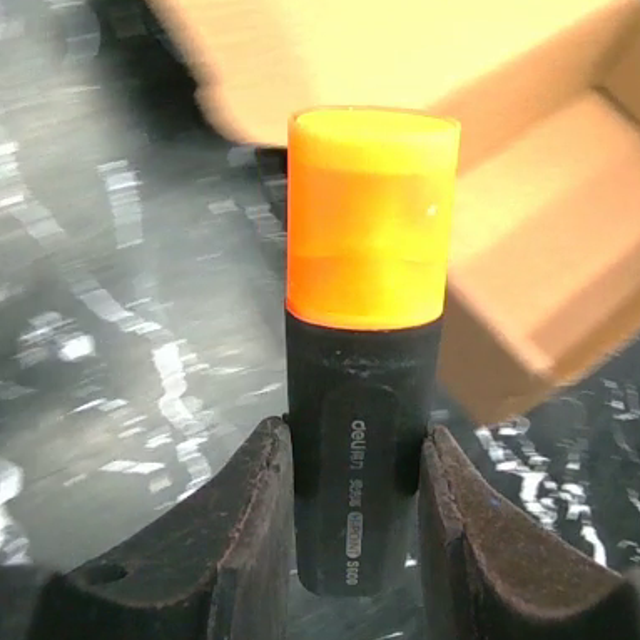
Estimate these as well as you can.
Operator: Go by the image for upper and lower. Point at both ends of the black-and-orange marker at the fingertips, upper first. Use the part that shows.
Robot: (x=373, y=108) and (x=359, y=597)
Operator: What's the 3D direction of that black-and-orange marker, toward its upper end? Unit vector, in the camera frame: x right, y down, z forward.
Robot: (0.00, -0.92, -0.40)
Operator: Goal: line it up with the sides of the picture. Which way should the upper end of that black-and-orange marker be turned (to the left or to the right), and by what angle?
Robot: Turn it 2 degrees left.
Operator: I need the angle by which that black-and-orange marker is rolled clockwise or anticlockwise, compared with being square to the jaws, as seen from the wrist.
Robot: 1 degree clockwise.
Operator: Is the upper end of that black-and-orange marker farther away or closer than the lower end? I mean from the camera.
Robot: Closer.
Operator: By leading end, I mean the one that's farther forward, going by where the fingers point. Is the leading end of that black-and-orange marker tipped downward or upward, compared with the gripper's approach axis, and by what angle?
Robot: 66 degrees up.
